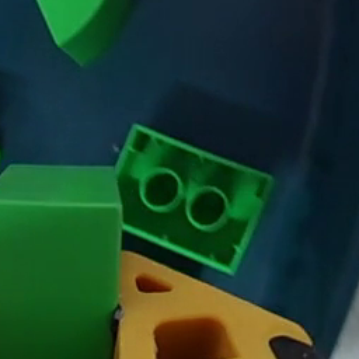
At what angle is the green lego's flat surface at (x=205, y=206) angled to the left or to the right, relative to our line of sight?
6 degrees left
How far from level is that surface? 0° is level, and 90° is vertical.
4 degrees
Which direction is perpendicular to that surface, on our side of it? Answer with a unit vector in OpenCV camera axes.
x=-0.15, y=0.02, z=-0.99
